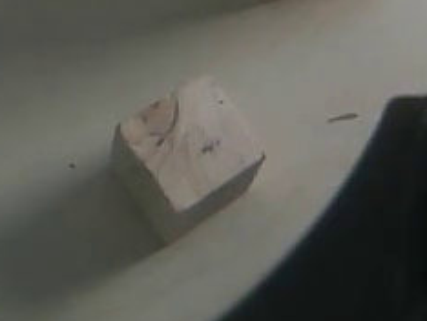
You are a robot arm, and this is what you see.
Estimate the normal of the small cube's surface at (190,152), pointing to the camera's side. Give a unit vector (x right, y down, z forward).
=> [0.12, -0.34, -0.93]
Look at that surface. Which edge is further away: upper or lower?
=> Upper.
